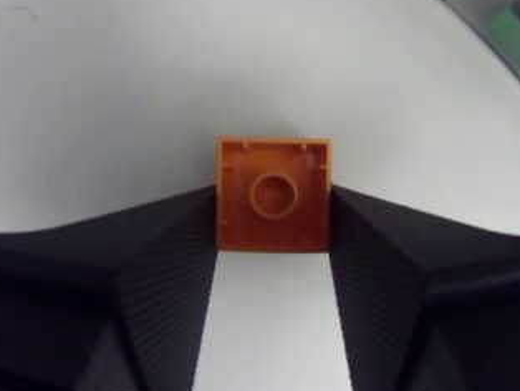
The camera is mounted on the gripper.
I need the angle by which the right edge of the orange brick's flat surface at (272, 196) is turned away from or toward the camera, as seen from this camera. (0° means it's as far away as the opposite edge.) 0°.
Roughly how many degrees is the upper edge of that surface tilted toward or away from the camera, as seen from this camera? 6° toward.
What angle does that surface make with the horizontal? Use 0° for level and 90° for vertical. 5°.
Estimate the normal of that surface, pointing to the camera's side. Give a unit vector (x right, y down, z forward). [-0.04, 0.11, -0.99]
